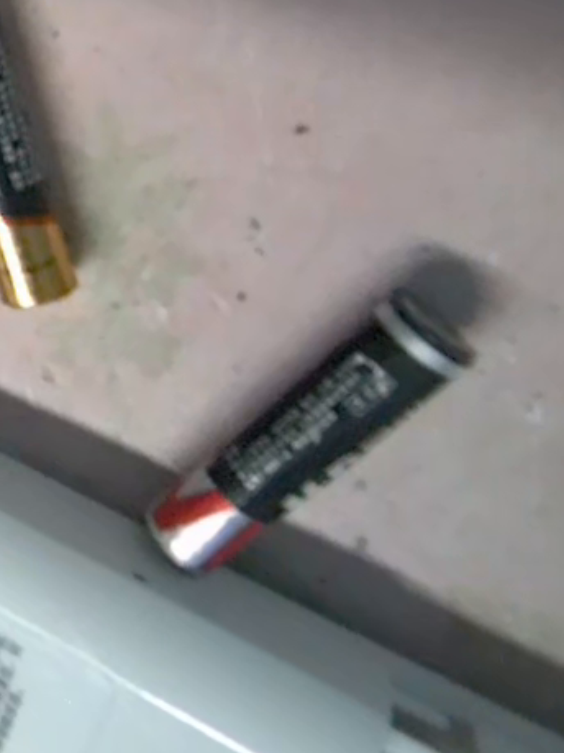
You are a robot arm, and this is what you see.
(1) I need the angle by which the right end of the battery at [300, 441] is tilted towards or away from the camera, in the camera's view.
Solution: Towards the camera by 19 deg
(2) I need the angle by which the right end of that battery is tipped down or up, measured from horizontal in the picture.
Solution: Up by 39 deg
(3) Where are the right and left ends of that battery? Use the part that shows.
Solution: [446, 321] and [164, 552]
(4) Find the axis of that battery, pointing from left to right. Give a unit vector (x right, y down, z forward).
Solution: (0.70, -0.65, -0.30)
